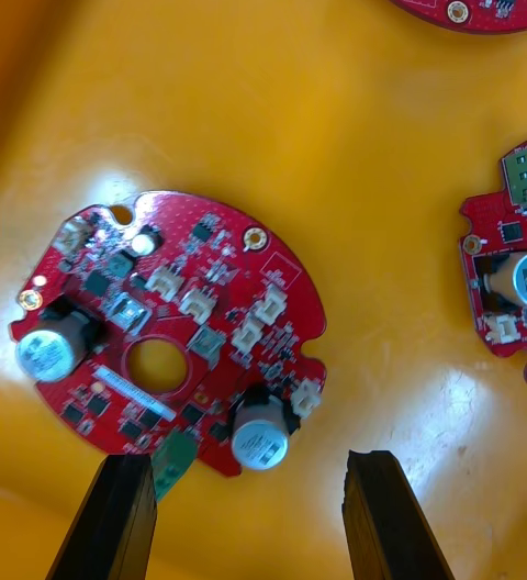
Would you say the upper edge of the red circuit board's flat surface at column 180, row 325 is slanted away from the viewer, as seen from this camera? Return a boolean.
False

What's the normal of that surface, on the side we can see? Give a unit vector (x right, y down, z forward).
(0.00, 0.31, -0.95)

